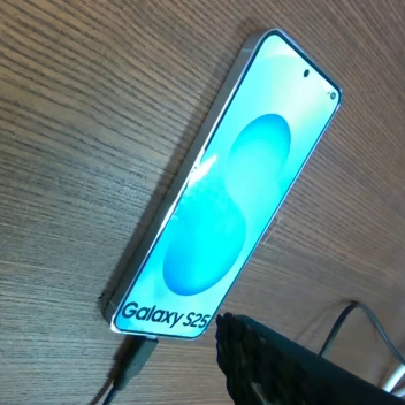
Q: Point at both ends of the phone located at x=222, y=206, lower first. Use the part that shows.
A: x=141, y=349 and x=315, y=39
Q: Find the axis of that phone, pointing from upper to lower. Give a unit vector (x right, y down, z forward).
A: (-0.46, 0.89, 0.04)
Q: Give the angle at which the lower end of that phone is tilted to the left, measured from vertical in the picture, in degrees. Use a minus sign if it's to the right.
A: 29
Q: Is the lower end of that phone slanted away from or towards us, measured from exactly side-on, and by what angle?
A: 2° away
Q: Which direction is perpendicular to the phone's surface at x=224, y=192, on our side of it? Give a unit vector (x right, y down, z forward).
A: (0.67, 0.37, -0.64)
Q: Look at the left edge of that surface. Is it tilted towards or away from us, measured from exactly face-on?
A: towards
